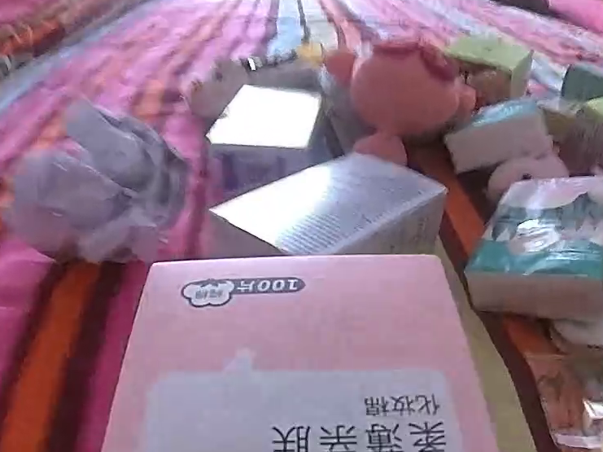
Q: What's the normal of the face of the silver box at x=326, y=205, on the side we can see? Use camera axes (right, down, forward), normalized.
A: x=0.02, y=-0.85, z=-0.53
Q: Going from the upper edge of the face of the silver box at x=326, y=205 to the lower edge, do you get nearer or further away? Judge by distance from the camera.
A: Nearer.
